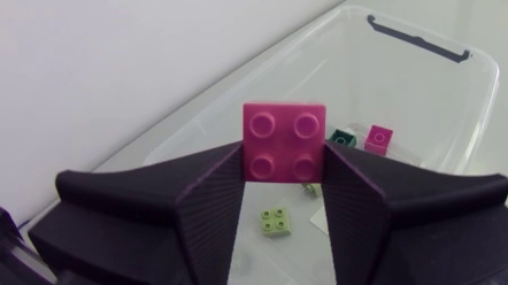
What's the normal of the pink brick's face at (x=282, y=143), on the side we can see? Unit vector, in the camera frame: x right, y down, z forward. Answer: [-0.10, 0.23, -0.97]
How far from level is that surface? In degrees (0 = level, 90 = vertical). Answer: 47 deg
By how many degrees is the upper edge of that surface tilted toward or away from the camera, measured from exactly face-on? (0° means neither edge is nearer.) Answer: Toward the camera by 14 deg
